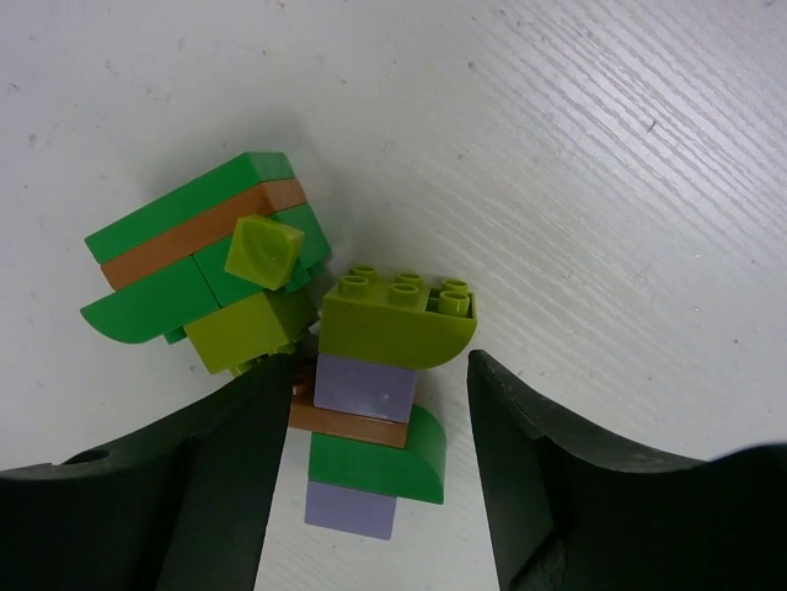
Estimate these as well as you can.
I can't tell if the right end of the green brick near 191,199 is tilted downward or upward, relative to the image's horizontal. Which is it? Up.
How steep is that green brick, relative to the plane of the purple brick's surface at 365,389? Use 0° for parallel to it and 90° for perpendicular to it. 1 degree.
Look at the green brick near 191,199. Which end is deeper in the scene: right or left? Left.
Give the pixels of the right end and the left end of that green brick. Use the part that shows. 283,151 and 91,252
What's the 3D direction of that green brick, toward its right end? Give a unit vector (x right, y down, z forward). x=0.90, y=-0.38, z=-0.21
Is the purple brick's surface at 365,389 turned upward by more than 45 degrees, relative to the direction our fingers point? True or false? False.
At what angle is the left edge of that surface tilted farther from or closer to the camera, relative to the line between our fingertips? Farther by 7 degrees.
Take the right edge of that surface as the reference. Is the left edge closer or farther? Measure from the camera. Farther.
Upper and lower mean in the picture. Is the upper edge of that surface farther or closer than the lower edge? Closer.
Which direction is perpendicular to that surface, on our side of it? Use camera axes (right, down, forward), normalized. x=-0.14, y=0.27, z=-0.95
